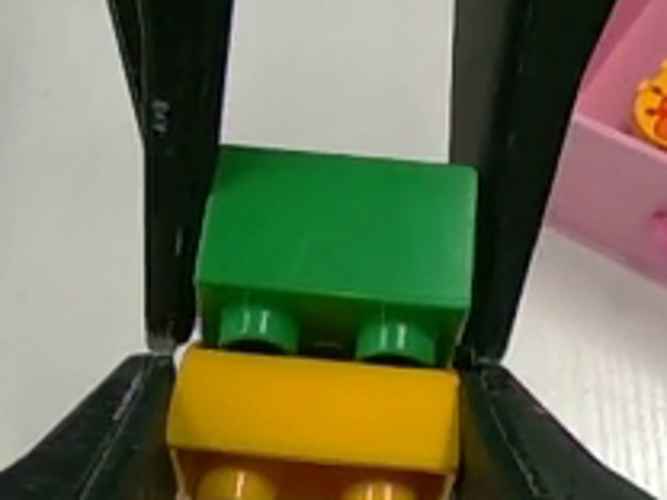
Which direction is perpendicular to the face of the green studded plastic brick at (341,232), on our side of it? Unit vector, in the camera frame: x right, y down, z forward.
(-0.01, -0.48, -0.88)
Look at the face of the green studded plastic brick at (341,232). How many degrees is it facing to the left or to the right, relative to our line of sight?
0 degrees
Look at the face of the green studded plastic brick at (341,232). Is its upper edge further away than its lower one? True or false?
true
